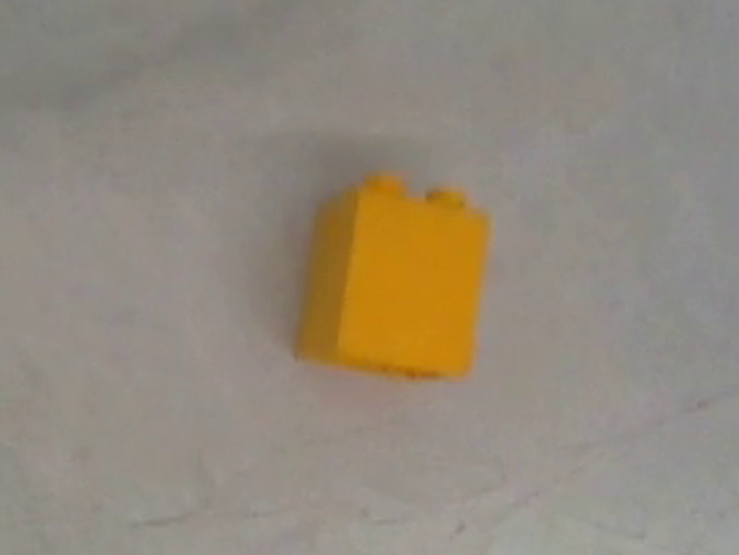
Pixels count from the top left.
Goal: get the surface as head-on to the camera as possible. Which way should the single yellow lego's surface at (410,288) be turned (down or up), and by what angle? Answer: Turn it 6 deg down.
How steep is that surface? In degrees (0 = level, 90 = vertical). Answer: 1 deg.
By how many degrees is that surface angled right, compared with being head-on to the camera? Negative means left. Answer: 21
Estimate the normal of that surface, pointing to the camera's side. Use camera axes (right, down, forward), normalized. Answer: x=0.33, y=-0.11, z=-0.94
